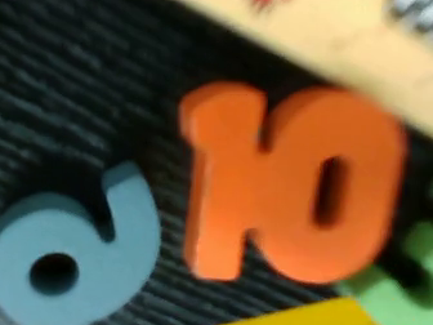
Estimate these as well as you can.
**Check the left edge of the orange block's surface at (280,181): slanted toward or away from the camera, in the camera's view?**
Toward the camera.

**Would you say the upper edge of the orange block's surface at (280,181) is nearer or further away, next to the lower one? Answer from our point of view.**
Nearer.

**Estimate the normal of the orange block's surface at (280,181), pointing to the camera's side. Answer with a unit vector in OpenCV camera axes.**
[0.27, 0.30, -0.92]

